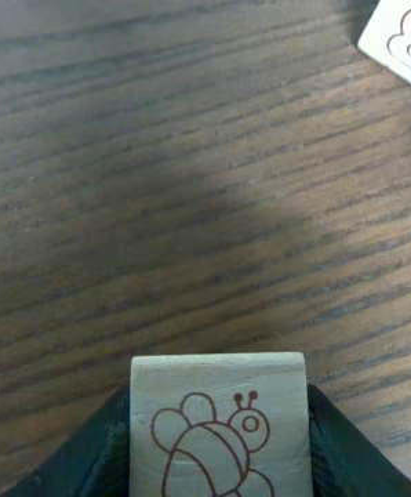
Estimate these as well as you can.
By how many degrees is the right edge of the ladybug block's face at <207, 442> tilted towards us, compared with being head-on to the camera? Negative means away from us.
2
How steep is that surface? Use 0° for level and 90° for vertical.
4°.
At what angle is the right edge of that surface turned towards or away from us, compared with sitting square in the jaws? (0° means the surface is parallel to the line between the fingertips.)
1° towards.
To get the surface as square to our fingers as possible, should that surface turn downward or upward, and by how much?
Turn it 39° down.
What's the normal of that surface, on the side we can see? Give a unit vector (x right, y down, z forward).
x=-0.05, y=-0.23, z=-0.97
